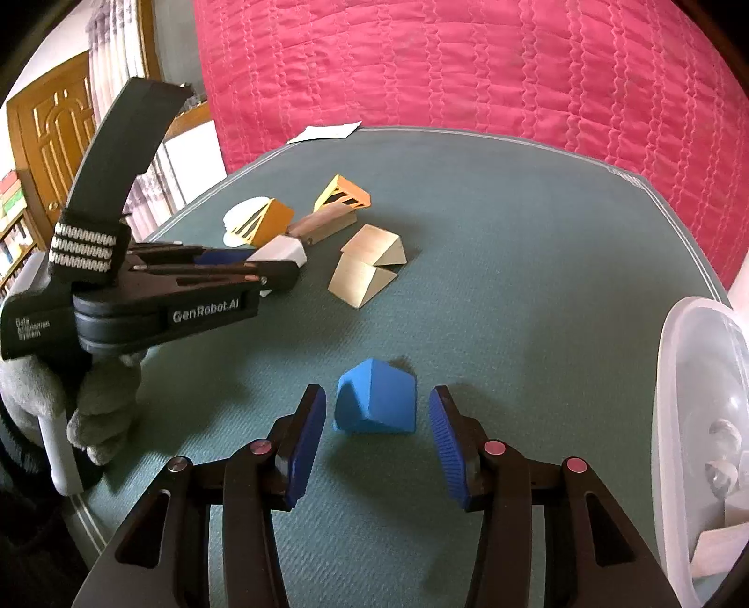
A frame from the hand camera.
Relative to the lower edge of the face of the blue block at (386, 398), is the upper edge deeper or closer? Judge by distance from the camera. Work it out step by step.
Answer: Normal (right, down, forward): [0.56, -0.52, -0.64]
Result: deeper
